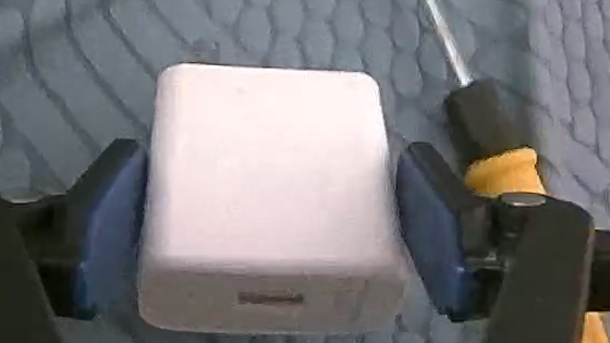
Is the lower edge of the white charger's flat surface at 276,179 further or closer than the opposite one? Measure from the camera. Closer
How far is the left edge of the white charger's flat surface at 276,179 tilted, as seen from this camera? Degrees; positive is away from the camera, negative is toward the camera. -4
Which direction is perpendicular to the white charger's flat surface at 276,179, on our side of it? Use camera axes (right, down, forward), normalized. (0.09, -0.51, -0.86)
